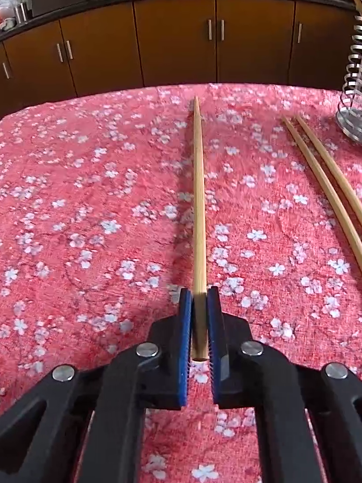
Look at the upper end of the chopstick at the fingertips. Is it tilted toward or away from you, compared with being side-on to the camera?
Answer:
away from me
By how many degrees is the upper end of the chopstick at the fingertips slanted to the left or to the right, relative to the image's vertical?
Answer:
to the left by 1 deg
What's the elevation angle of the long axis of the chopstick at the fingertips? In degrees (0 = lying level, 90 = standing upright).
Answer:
2 deg
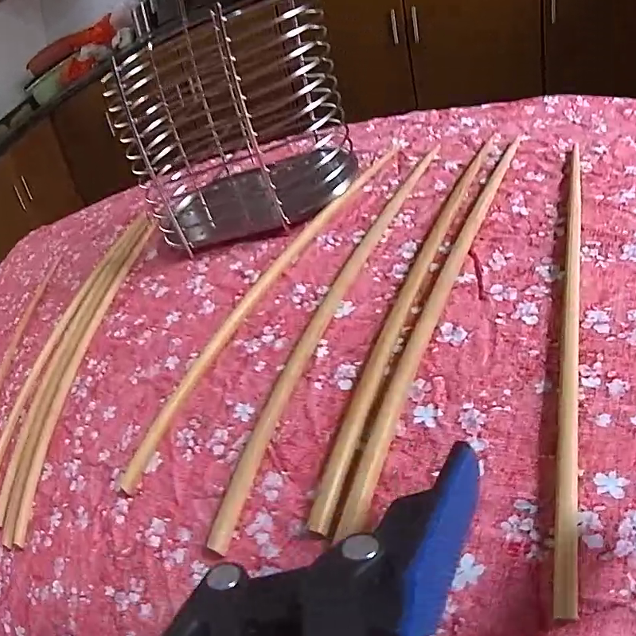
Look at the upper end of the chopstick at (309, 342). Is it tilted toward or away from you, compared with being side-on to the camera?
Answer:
away from me
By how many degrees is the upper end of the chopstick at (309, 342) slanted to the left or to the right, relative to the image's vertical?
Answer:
to the right by 29 deg
